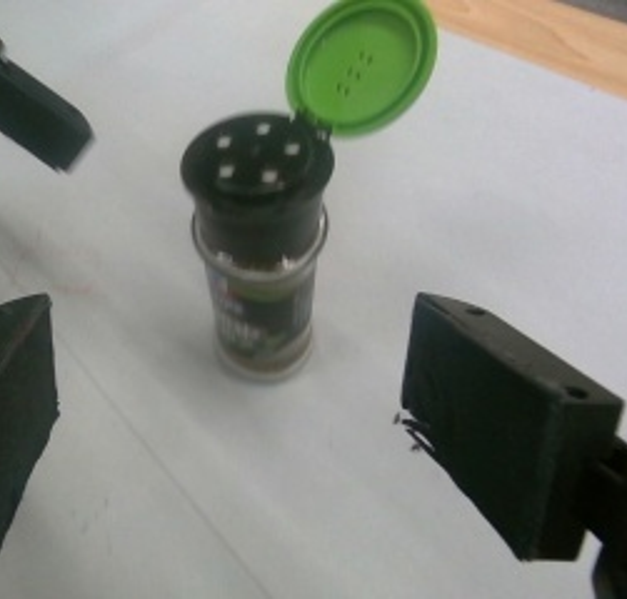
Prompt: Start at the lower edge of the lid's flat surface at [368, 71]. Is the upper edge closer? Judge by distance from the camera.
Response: no

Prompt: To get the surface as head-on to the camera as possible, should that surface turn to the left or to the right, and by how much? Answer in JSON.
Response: {"turn": "right", "degrees": 22}

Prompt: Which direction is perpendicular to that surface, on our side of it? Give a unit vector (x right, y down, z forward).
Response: x=-0.39, y=-0.12, z=-0.91

